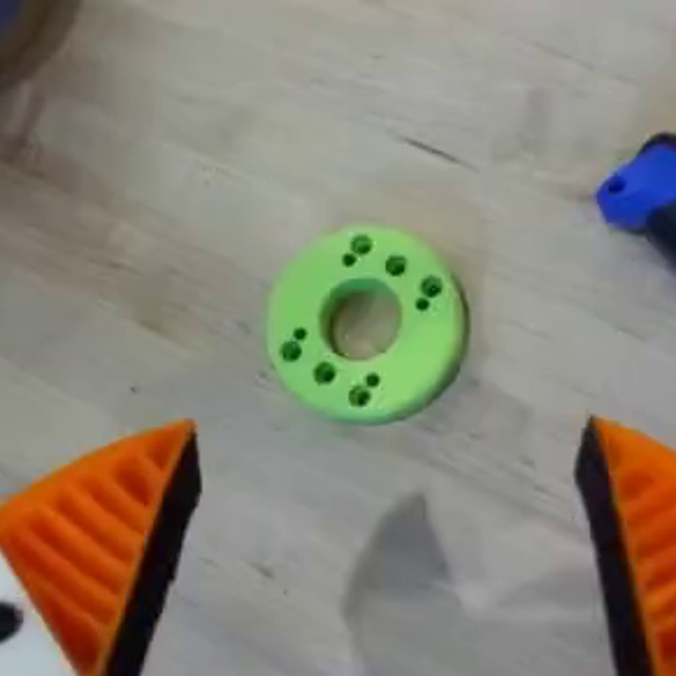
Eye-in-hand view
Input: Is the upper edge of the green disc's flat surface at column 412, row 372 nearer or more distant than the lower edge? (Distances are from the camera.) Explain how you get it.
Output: Normal (right, down, forward): [-0.24, -0.24, -0.94]
Result: More distant.
